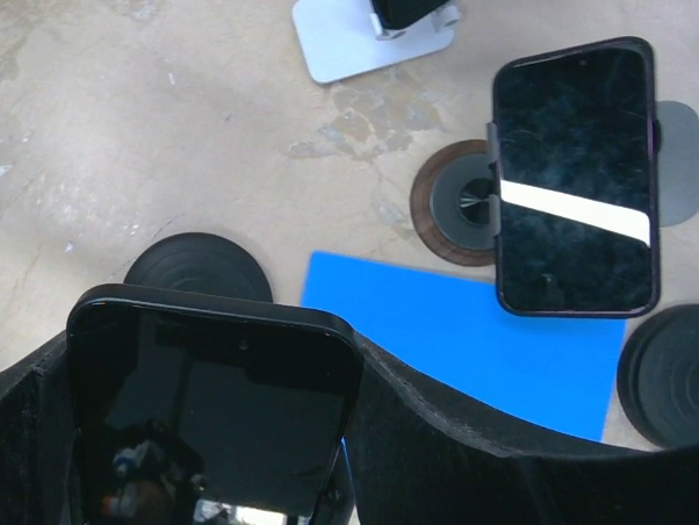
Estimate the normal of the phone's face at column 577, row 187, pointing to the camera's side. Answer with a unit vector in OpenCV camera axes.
x=-0.27, y=-0.04, z=-0.96
